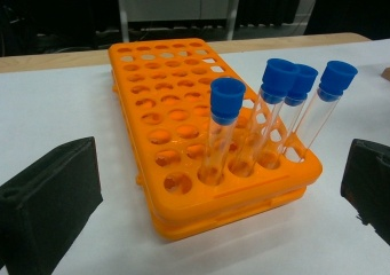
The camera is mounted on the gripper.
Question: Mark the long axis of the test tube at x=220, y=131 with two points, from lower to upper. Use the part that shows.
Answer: x=208, y=184 and x=231, y=78

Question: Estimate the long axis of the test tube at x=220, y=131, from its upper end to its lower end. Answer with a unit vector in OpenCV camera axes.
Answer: [-0.07, 0.65, 0.75]

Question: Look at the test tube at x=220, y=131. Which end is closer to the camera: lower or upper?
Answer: upper

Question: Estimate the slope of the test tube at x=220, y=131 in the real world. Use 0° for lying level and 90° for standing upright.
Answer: 83 degrees

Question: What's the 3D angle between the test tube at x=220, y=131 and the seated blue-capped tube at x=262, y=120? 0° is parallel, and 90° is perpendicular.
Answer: 2 degrees

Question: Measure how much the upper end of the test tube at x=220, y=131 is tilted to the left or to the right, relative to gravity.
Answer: right by 1 degree

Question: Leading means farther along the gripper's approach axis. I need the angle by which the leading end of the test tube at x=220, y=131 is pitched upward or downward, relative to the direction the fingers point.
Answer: down by 58 degrees

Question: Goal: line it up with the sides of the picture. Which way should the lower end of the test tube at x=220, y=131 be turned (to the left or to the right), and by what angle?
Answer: turn it right by 12 degrees

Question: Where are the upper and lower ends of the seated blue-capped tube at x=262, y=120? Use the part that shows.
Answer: x=286, y=60 and x=238, y=176

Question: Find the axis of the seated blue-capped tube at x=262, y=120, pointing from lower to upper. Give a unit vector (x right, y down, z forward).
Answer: [0.10, -0.67, -0.74]

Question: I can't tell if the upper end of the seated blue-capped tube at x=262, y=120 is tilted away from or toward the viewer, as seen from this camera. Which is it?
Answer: toward

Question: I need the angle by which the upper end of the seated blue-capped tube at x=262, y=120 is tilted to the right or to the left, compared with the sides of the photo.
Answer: right by 23 degrees

